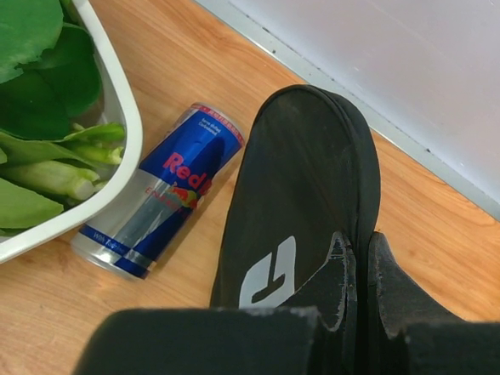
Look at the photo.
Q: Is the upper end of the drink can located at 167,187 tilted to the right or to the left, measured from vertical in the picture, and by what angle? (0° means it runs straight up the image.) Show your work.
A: Ends: upper 224,114; lower 104,268
Result: 38 deg right
